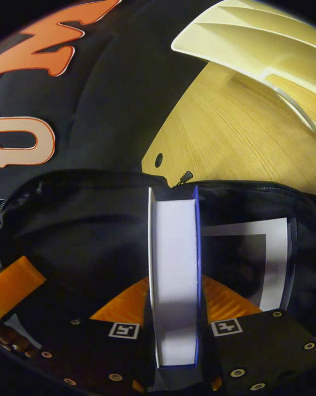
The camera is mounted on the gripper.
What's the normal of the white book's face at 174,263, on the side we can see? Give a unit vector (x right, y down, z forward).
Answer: x=-0.11, y=-0.35, z=-0.93
